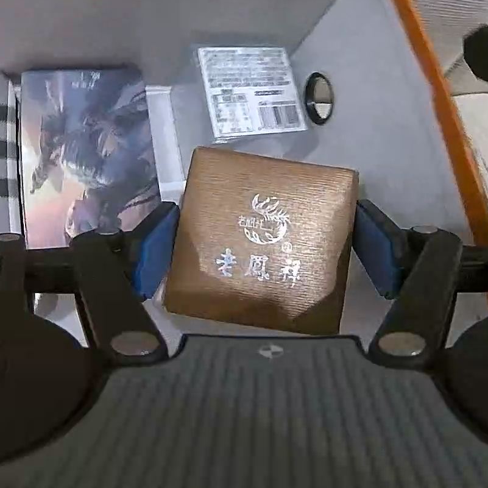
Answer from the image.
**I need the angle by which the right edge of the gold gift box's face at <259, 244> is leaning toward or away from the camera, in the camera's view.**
1° toward

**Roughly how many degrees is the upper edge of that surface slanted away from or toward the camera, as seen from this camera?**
7° away

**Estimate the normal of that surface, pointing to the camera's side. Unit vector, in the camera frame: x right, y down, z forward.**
(-0.04, -0.13, -0.99)

